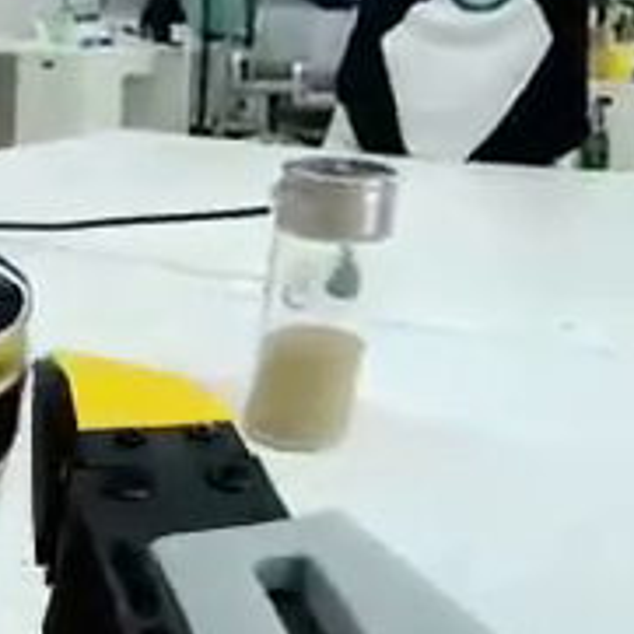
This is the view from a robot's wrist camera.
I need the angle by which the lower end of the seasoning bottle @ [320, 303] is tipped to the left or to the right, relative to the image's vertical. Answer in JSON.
{"direction": "left", "degrees": 10}

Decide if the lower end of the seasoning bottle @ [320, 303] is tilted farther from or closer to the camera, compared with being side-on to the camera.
Farther.

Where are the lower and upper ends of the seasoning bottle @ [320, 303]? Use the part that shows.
[288, 447] and [339, 158]

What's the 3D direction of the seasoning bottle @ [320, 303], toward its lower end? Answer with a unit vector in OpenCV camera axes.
x=-0.13, y=0.91, z=0.39

